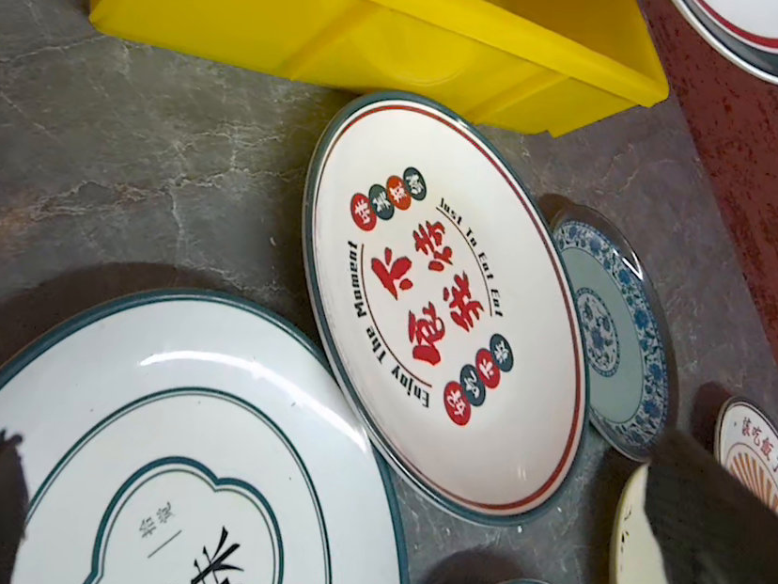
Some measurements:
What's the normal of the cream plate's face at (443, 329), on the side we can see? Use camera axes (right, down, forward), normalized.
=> x=0.68, y=-0.28, z=-0.68
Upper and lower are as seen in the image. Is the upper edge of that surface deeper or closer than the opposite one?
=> Deeper
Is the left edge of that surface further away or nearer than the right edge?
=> Nearer
